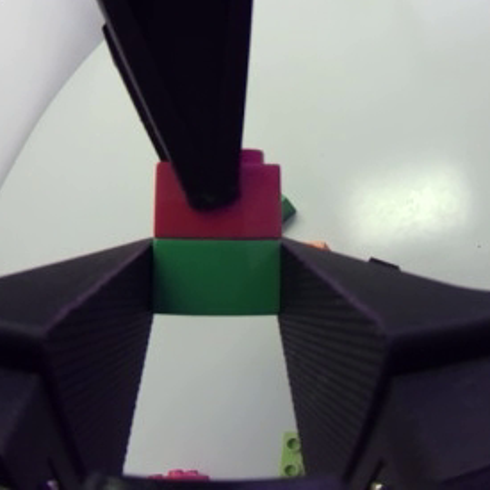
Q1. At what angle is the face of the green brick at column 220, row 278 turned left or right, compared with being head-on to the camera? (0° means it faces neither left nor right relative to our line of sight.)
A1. 1 deg right

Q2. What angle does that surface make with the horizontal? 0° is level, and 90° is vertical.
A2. 41 deg

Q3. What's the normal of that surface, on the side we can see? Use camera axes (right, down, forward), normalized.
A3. [0.07, -0.06, -1.00]

